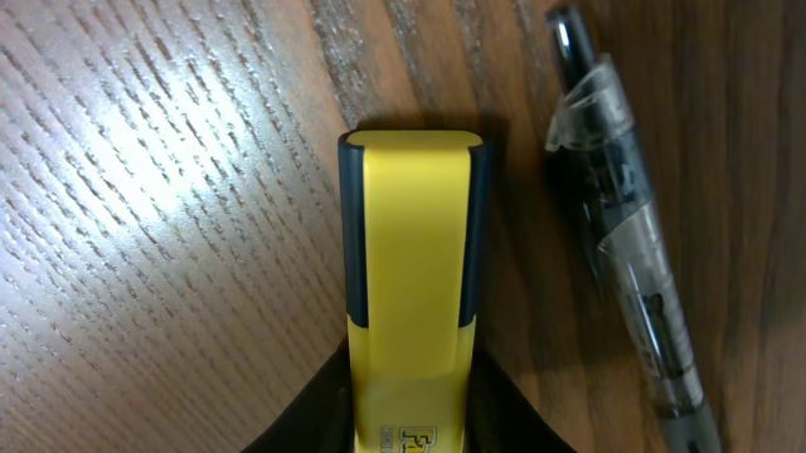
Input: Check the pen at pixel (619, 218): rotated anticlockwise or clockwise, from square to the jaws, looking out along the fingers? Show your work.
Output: Ends: upper (549, 11); lower (696, 452)
Axis, lower to upper (right, down, forward): x=-0.46, y=-0.81, z=-0.35
Fingers: x=0.01, y=-0.44, z=0.90
Result: anticlockwise
